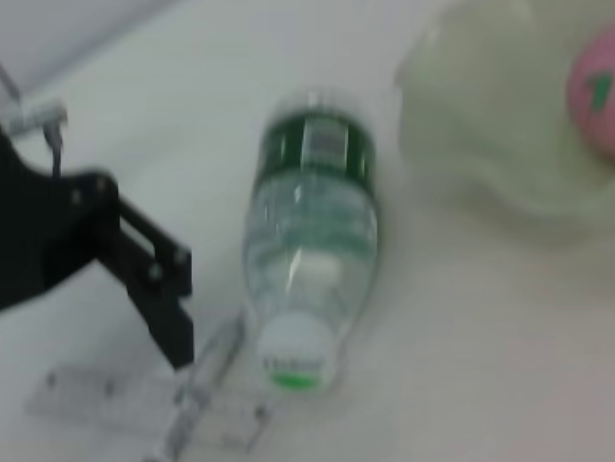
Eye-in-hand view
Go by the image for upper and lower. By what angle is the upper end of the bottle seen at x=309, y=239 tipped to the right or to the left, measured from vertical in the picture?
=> 4° right
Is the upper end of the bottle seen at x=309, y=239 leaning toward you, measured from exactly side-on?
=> no
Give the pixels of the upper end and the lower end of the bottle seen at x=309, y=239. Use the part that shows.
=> x=320, y=89 and x=299, y=389
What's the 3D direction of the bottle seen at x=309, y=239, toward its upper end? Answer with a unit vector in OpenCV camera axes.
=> x=0.06, y=-0.79, z=0.60
